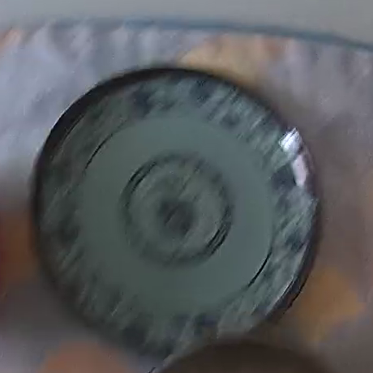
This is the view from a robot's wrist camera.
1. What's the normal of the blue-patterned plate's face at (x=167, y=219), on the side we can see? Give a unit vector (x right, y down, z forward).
(0.02, -0.31, -0.95)
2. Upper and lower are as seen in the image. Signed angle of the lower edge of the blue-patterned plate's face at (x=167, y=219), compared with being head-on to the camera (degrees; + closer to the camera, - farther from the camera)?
15
